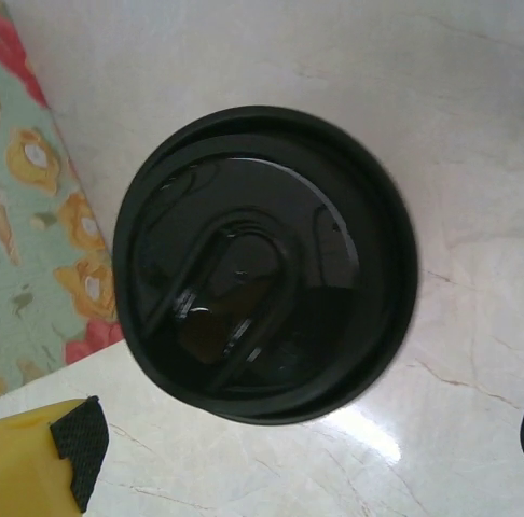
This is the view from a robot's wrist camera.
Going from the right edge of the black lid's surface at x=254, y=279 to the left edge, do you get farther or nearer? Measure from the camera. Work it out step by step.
Normal (right, down, forward): (-0.31, 0.10, -0.95)
Result: Farther.
